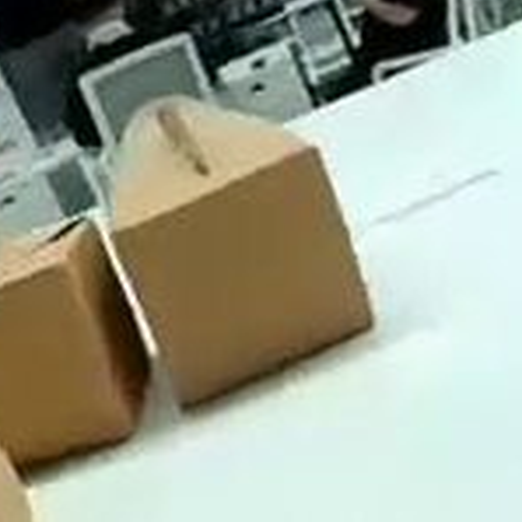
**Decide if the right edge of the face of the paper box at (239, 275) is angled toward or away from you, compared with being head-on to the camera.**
away

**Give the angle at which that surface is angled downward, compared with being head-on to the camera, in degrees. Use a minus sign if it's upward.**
14

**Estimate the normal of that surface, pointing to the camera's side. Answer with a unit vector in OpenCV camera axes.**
x=0.22, y=0.22, z=-0.95

